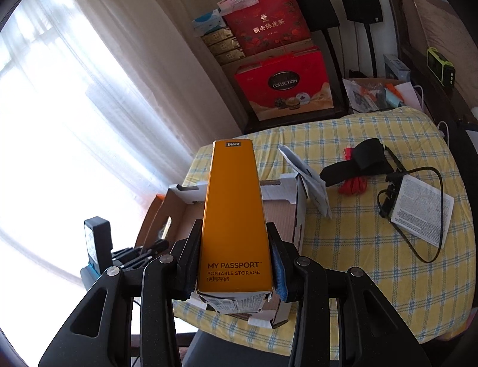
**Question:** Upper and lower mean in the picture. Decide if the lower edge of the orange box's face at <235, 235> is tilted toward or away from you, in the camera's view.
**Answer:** toward

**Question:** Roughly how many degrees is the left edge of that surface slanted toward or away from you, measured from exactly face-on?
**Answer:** away by 4°

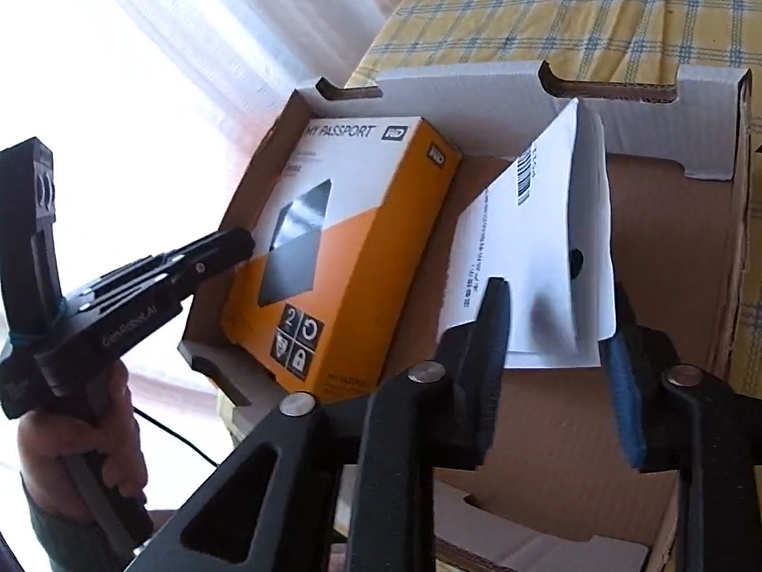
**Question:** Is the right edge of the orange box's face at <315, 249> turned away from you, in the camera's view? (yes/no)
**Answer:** no

